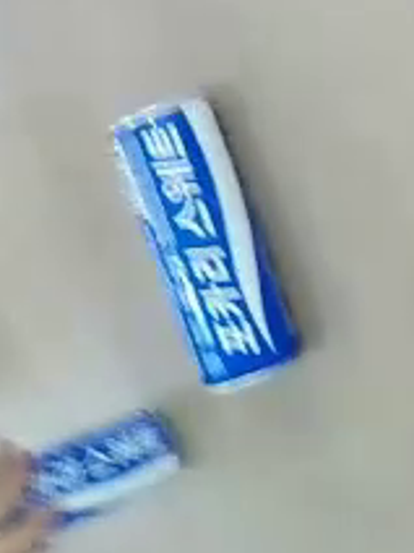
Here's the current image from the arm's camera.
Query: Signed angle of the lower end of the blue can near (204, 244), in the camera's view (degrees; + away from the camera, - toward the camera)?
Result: 3
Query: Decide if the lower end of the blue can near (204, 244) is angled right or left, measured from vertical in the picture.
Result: Right.
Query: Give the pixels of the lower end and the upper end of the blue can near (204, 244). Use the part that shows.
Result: (253, 382) and (153, 107)
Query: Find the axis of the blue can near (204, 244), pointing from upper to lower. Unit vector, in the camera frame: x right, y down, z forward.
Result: x=0.34, y=0.94, z=0.09
